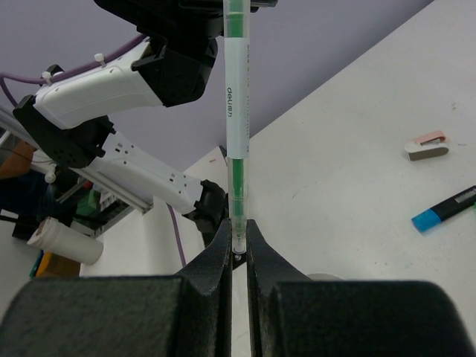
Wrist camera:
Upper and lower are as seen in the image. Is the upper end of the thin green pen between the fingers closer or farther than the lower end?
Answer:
closer
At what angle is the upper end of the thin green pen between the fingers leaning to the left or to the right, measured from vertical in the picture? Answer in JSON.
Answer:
{"direction": "none", "degrees": 0}
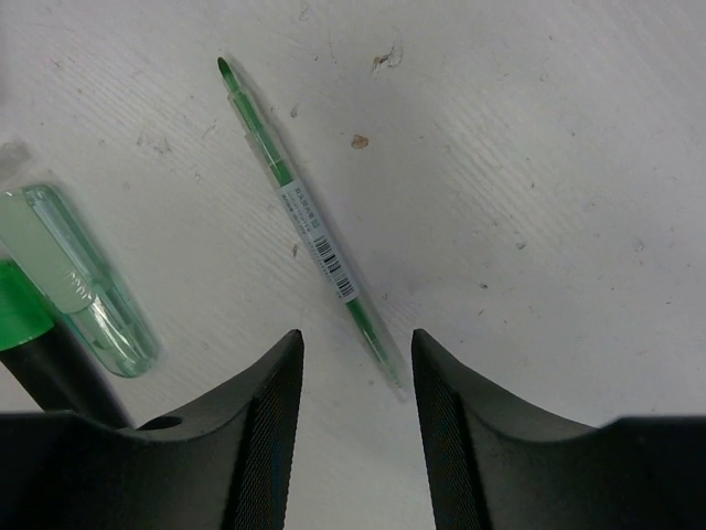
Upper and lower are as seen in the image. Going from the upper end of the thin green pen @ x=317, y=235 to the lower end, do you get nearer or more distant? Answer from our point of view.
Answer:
more distant
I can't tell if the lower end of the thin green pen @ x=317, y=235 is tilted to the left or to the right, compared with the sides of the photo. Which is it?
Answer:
right
